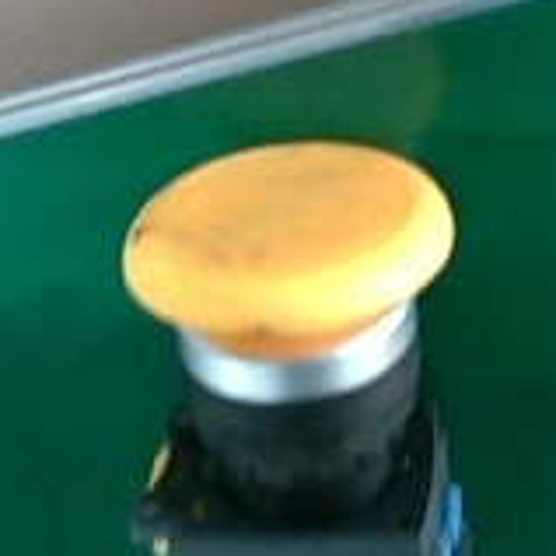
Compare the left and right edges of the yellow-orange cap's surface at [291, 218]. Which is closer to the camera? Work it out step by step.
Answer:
Normal (right, down, forward): x=-0.11, y=-0.82, z=-0.56
Result: Right.
